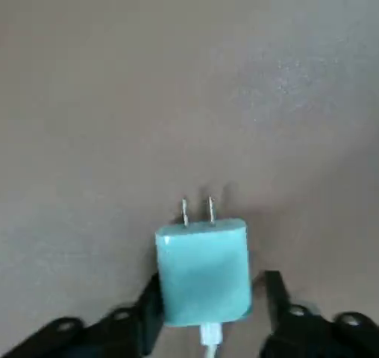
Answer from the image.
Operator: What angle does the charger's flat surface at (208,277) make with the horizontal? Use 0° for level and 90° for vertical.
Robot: 2 deg
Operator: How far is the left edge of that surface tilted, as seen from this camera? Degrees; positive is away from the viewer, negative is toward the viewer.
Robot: 2
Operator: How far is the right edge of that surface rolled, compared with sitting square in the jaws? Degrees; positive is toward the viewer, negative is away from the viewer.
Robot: -4
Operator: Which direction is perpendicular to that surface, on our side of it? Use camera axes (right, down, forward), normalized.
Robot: [-0.10, 0.02, -1.00]
